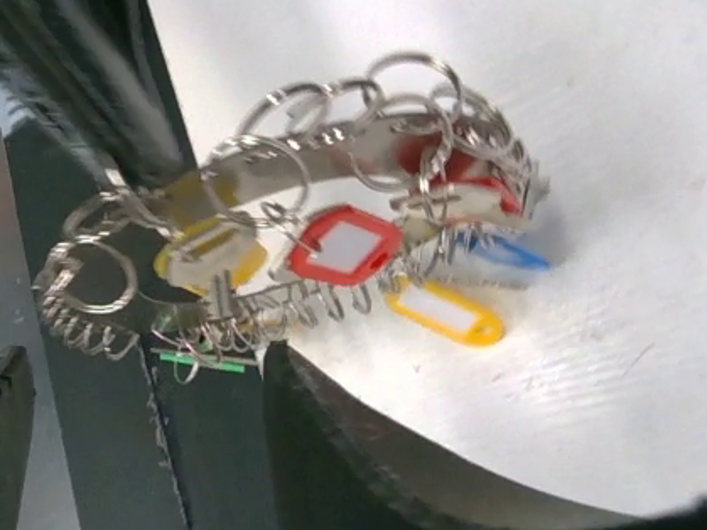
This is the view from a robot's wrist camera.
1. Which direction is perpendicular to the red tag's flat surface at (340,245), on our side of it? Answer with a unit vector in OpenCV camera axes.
x=0.42, y=0.63, z=-0.66
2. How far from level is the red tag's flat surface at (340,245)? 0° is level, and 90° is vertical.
68 degrees.
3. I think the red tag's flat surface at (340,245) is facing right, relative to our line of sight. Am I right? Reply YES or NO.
YES
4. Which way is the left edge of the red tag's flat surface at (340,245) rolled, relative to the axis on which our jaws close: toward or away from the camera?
Toward the camera.
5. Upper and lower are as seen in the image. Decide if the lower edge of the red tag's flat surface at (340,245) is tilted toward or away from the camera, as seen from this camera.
Away from the camera.
